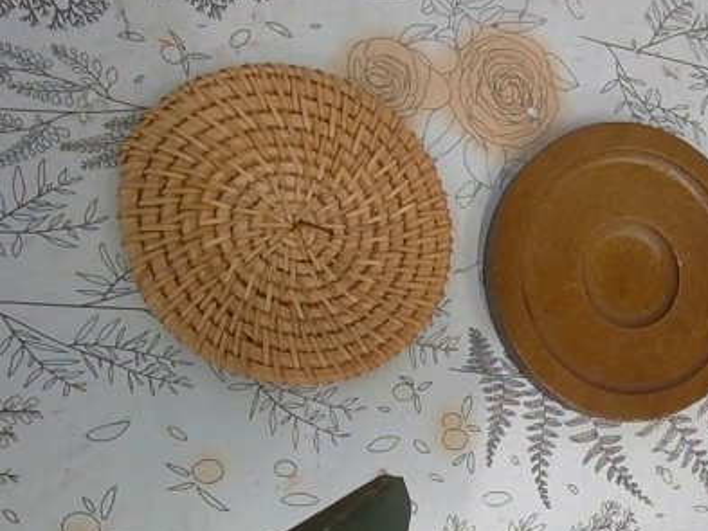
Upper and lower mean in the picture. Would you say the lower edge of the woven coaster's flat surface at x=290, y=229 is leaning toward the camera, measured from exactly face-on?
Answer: Yes
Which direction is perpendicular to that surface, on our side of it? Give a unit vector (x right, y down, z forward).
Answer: (0.09, -0.16, -0.98)
